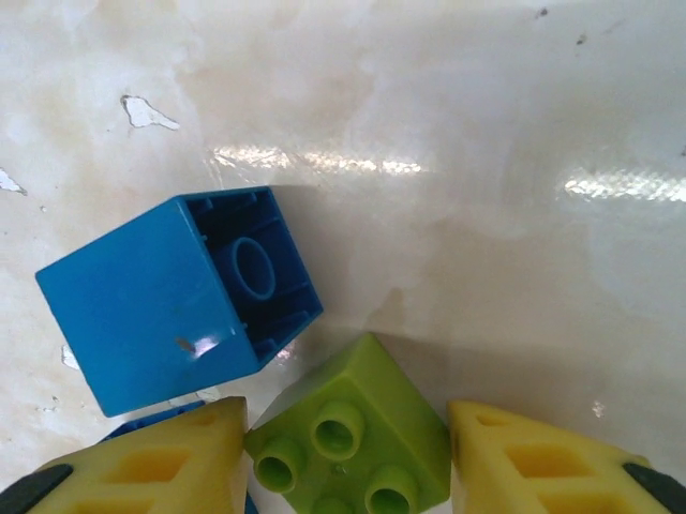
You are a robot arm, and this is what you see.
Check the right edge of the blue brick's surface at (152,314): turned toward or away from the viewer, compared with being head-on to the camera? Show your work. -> Normal (right, down, forward): (-0.28, 0.19, -0.94)
Result: Toward.
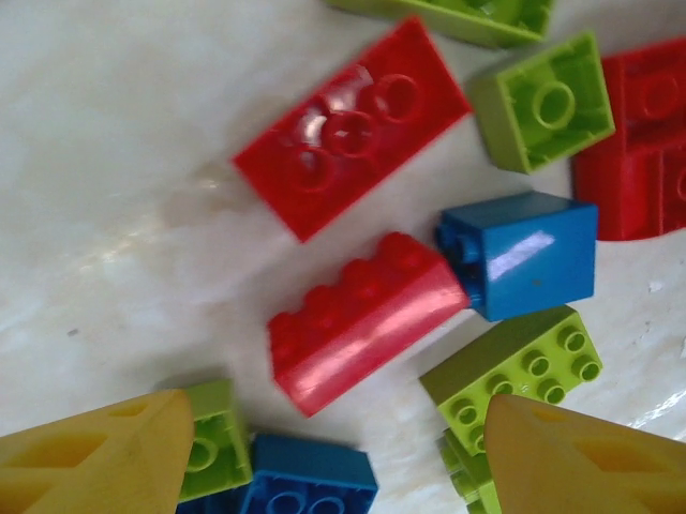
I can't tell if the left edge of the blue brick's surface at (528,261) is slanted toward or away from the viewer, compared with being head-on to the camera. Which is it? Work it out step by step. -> Normal (right, down, forward): (0.18, 0.29, -0.94)
Result: Toward.
